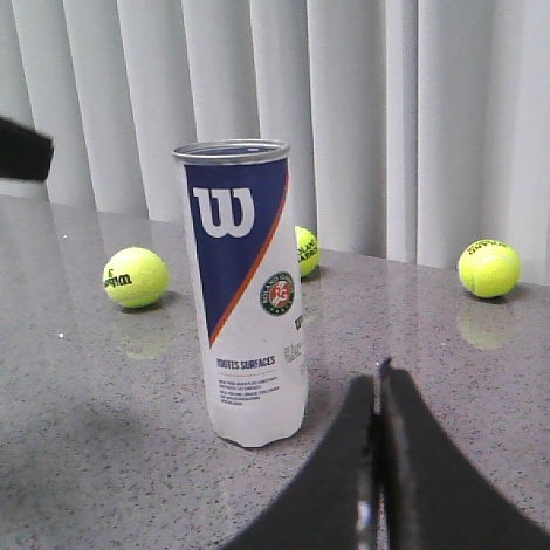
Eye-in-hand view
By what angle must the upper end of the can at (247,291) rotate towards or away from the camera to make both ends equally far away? turn it 27 degrees away from the camera
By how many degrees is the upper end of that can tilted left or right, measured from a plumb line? 1 degree left
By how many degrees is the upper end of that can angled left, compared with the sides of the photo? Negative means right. 7
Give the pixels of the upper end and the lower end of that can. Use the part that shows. (229,140) and (264,445)
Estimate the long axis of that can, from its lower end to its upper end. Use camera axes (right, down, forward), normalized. (-0.09, -0.91, -0.41)
